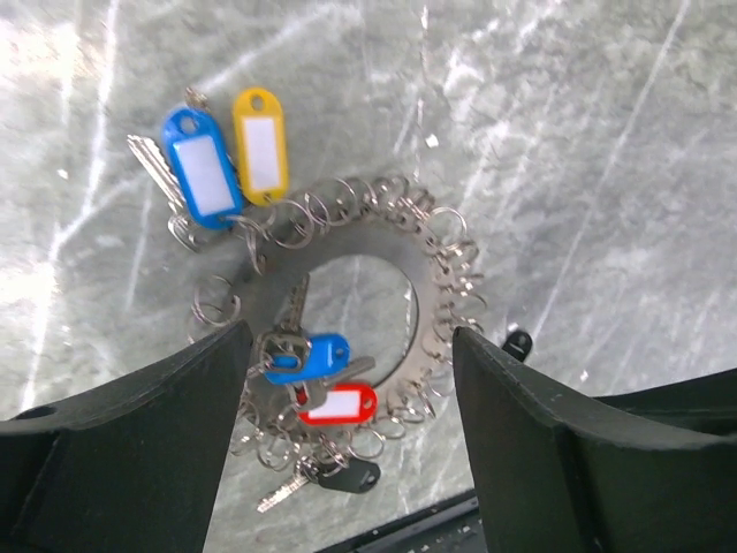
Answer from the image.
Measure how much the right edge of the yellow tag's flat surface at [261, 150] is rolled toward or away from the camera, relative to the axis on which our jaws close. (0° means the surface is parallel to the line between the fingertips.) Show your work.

Normal (right, down, forward): x=0.48, y=0.30, z=-0.83
Line between the fingertips: x=1.00, y=0.01, z=0.00
Result: 29 deg away

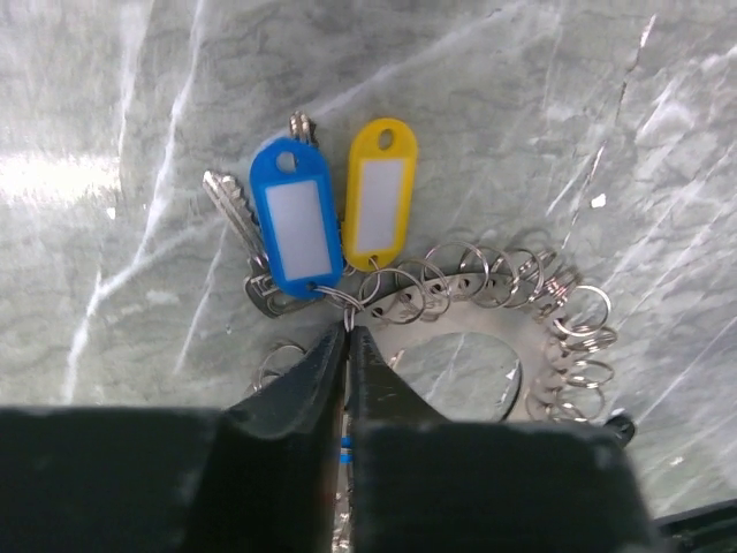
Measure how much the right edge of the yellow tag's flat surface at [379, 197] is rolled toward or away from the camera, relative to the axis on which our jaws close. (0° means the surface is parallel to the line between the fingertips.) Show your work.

Normal (right, down, forward): x=0.32, y=0.50, z=-0.81
Line between the fingertips: x=1.00, y=0.01, z=0.00
Result: 19 deg away

